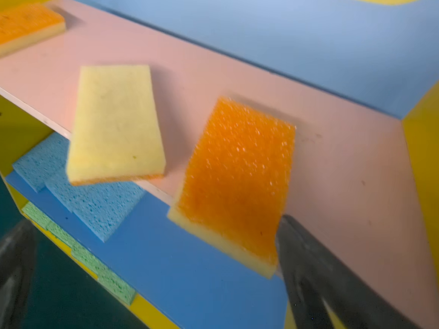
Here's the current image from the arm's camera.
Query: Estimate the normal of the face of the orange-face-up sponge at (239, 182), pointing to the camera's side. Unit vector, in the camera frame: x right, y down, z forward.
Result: (0.18, -0.56, -0.81)
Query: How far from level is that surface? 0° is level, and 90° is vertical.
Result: 4 degrees
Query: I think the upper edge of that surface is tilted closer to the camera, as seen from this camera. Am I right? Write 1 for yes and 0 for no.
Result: 0
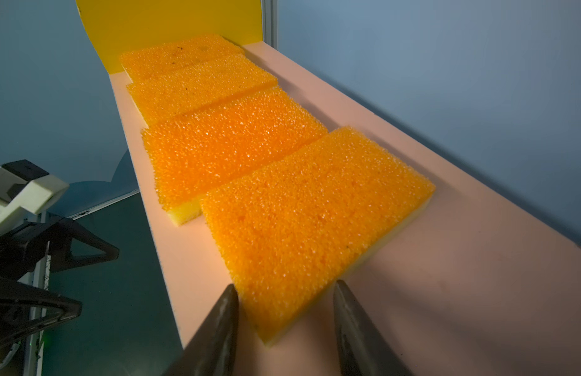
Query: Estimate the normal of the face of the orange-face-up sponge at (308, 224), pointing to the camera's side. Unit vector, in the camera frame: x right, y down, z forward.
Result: (0.07, -0.60, -0.80)
